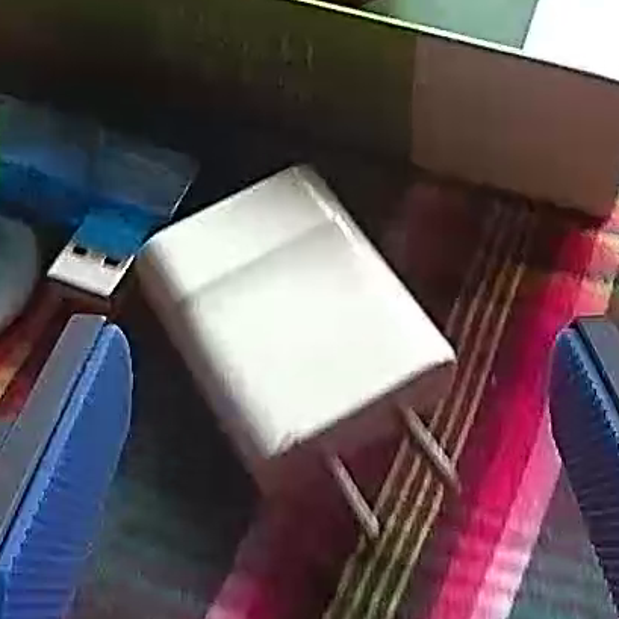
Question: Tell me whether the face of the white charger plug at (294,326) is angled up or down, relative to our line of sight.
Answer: up

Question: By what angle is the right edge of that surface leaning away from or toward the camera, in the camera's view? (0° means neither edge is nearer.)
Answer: toward the camera by 3 degrees

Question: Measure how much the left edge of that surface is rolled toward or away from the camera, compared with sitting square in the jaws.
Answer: away from the camera by 1 degree

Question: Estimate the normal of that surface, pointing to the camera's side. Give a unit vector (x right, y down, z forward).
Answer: (-0.04, -0.45, -0.89)

